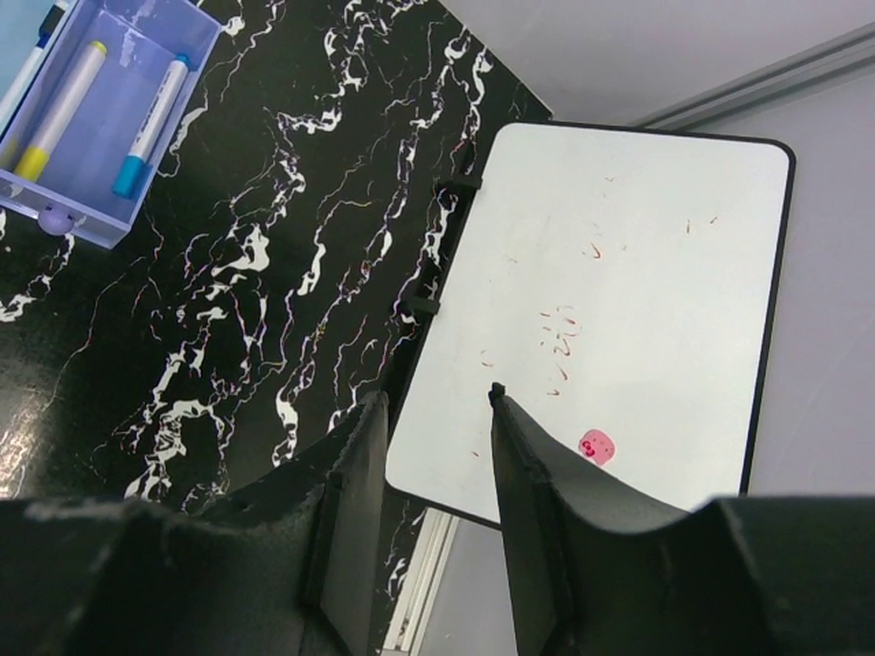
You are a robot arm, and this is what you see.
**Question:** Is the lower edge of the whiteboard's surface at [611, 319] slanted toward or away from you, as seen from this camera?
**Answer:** toward me

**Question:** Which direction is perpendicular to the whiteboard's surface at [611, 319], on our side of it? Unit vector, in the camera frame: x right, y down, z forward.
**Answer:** x=-0.27, y=-0.36, z=-0.89

